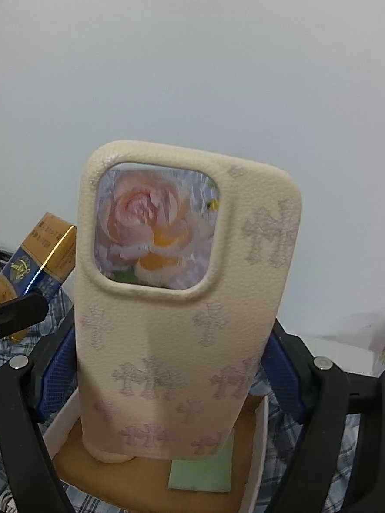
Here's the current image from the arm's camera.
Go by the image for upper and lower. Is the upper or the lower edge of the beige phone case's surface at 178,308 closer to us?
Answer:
Upper
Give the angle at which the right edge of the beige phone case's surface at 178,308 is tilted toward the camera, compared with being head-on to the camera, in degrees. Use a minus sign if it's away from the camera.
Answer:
-2
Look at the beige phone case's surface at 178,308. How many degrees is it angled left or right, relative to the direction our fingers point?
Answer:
1 degree left
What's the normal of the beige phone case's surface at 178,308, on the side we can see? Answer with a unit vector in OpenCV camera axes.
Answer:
[0.08, 0.23, -0.97]
